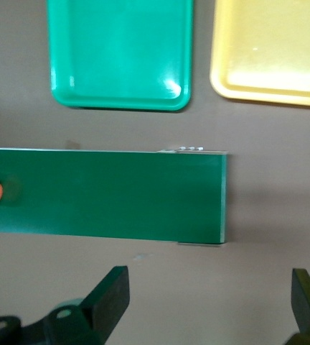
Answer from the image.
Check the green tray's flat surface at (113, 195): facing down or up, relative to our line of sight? down
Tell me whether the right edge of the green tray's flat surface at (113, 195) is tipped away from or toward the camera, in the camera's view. toward
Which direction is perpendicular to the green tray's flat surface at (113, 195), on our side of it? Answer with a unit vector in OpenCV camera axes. x=-0.32, y=0.13, z=-0.94
